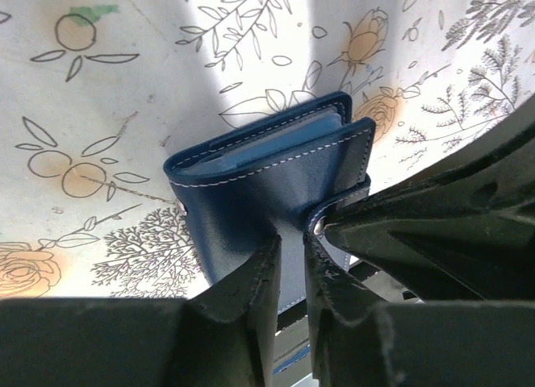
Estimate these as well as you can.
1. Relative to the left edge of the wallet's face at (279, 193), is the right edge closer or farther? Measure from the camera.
farther
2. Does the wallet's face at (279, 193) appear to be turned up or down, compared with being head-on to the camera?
down
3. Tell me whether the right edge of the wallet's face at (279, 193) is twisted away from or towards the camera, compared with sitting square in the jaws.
away from the camera
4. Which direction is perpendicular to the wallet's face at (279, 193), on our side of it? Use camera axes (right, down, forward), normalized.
[0.43, 0.60, -0.68]
